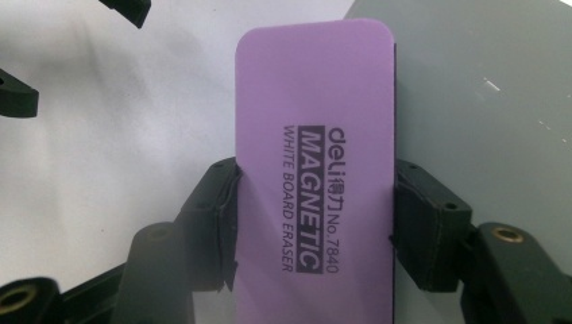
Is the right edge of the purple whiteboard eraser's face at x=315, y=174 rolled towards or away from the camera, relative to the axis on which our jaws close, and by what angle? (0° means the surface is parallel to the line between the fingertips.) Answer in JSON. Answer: {"direction": "towards", "degrees": 13}
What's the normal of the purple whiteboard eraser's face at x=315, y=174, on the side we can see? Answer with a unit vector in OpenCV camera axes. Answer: [-0.21, -0.03, -0.98]
